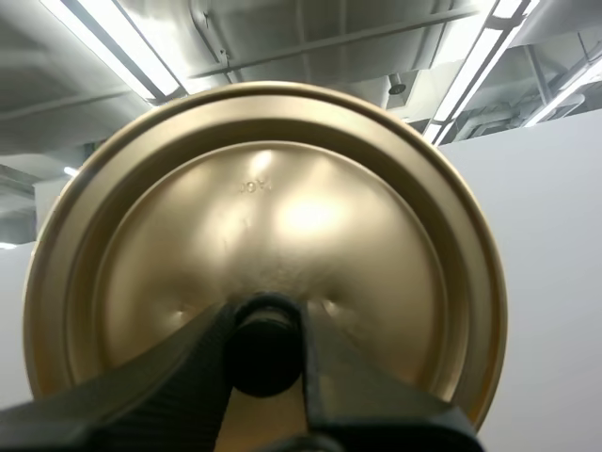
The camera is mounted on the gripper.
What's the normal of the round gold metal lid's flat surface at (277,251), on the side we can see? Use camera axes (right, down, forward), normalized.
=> x=0.05, y=-0.06, z=-1.00
